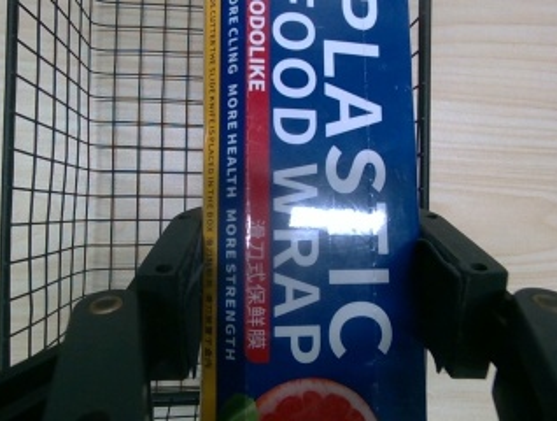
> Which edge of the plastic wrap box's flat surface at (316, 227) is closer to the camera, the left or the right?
The left edge
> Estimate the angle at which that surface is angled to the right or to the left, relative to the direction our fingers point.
To the right by 9°
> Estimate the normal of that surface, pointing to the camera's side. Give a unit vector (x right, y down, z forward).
(0.16, -0.15, -0.98)
